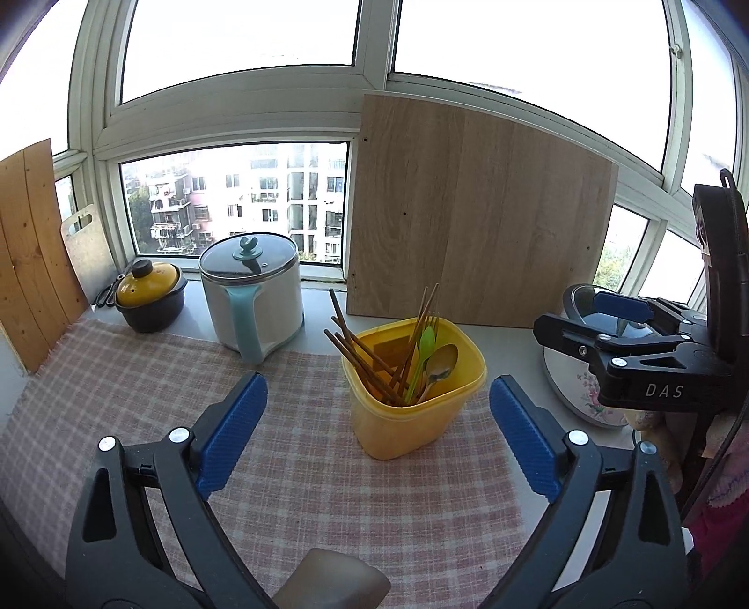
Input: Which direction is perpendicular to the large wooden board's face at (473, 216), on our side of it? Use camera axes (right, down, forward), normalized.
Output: (-0.01, 0.46, -0.89)
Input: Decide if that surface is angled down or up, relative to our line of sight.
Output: Down
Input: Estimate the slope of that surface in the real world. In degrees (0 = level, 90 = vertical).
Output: 81 deg
